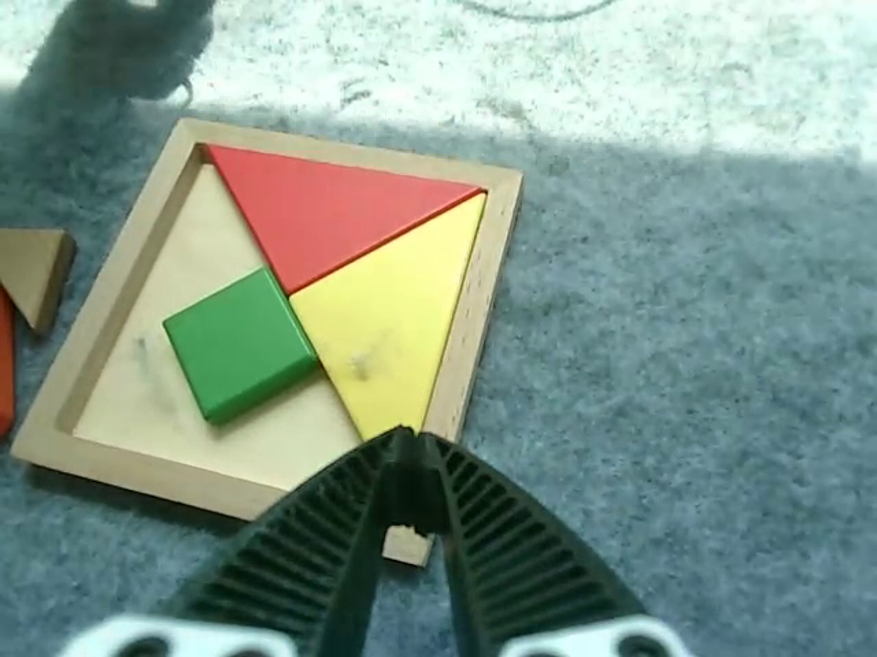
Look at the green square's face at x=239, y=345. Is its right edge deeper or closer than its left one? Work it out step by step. Normal (right, down, forward): (-0.11, -0.39, -0.91)
Result: Closer
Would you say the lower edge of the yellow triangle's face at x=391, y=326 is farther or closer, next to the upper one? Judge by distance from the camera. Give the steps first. Normal (right, down, forward): (-0.10, -0.40, -0.91)
Result: Closer
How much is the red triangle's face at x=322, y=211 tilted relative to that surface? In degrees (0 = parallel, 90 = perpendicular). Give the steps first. Normal (right, down, forward): (-0.11, -0.42, -0.90)
Other normal: (-0.10, -0.40, -0.91)
Result: 2 degrees
